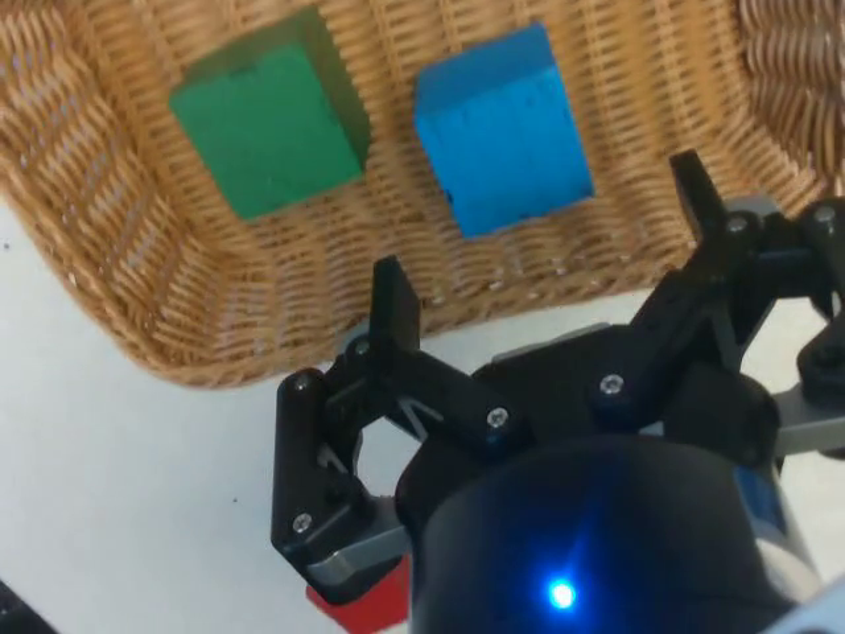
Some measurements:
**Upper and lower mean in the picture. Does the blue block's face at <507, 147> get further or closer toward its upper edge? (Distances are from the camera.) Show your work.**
Normal (right, down, forward): (-0.01, 0.65, -0.76)
Result: Closer

